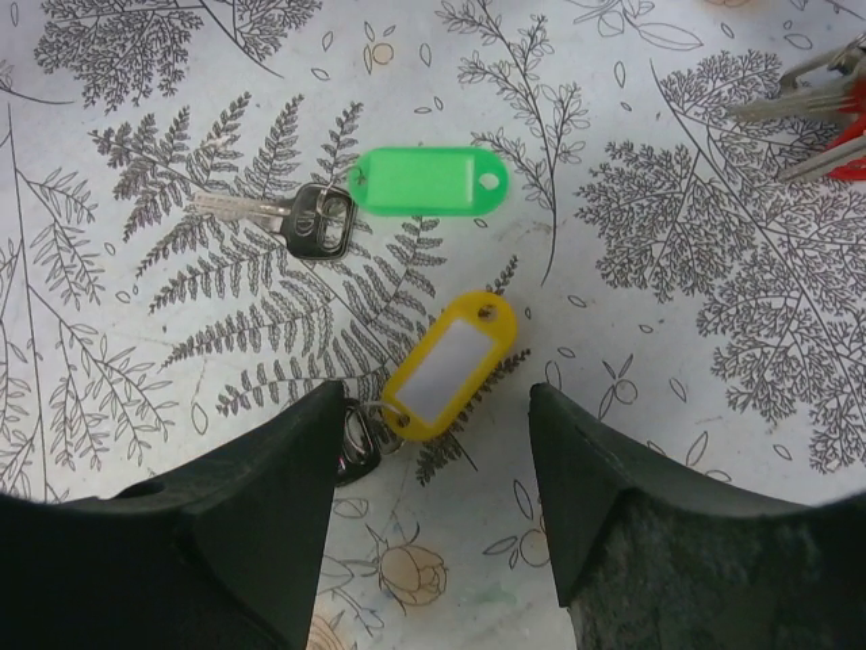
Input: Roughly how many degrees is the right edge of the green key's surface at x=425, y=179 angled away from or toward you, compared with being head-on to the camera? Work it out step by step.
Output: Normal (right, down, forward): x=-0.04, y=-0.10, z=-0.99
Result: Toward me by 3°
